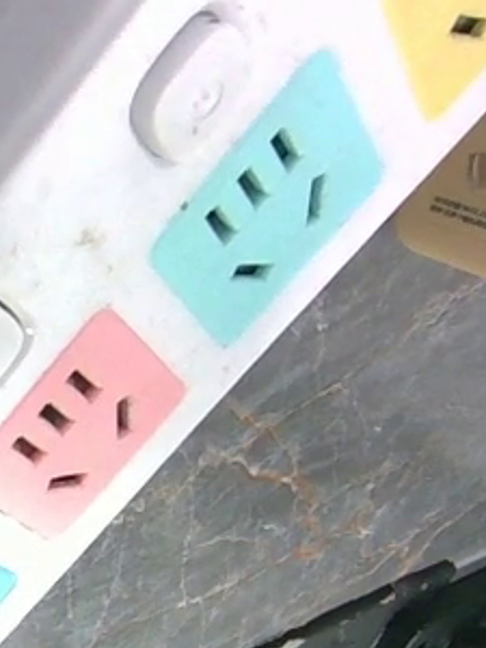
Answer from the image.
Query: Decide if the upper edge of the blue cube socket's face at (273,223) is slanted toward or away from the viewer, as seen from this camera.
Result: toward the viewer
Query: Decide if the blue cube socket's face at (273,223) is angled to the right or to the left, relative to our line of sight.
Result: to the right
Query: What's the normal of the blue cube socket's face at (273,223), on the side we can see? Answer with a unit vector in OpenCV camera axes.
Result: x=0.70, y=0.48, z=-0.52
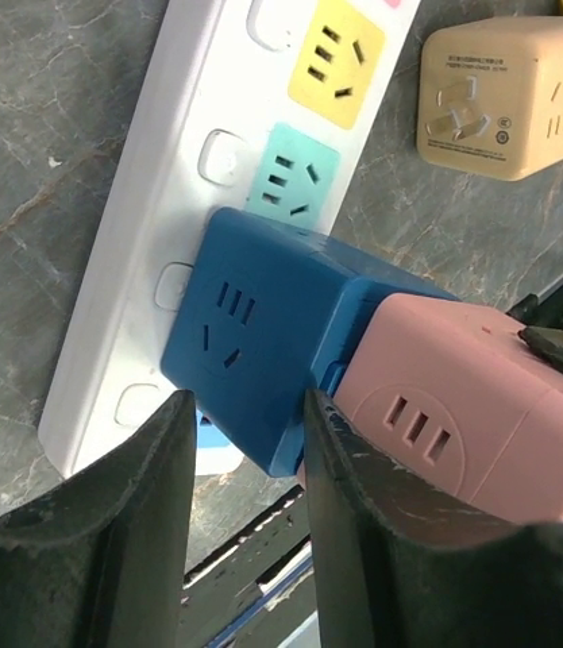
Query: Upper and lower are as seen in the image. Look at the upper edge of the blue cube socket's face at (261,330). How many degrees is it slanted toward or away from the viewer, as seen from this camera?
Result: away from the viewer by 8°
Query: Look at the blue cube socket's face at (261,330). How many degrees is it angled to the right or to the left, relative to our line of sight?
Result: to the left by 44°
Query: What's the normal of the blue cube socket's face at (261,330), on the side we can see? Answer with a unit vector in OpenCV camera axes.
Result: x=-0.67, y=-0.11, z=-0.74
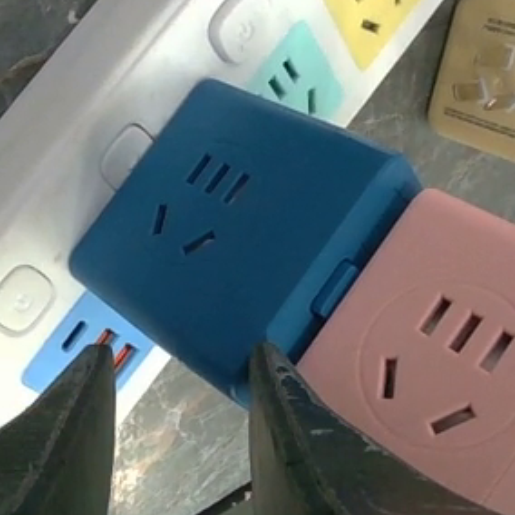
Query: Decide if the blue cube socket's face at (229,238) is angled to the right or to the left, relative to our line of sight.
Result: to the left
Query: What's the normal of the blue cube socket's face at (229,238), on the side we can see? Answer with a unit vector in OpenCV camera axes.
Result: x=-0.43, y=-0.43, z=-0.79
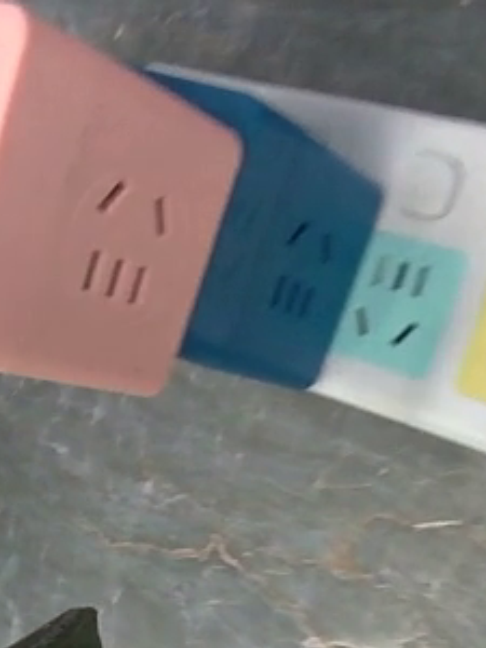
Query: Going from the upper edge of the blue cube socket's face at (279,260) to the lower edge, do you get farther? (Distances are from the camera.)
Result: yes
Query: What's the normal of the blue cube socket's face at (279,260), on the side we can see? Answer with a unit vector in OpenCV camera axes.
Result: x=0.71, y=0.35, z=-0.61
